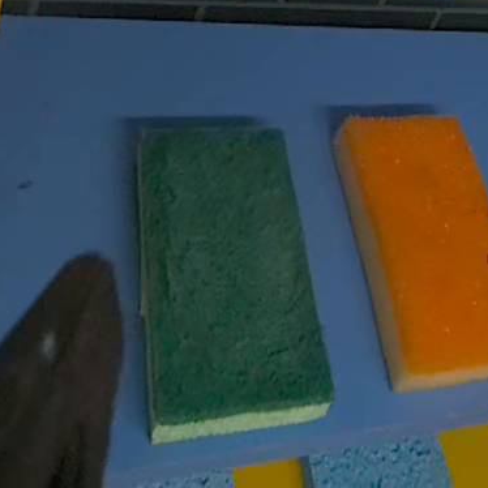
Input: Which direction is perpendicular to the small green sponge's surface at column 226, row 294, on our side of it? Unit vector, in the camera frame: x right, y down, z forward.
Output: [0.25, -0.49, -0.84]
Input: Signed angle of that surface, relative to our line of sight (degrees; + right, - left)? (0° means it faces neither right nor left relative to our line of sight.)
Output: 16
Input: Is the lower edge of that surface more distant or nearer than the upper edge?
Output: nearer
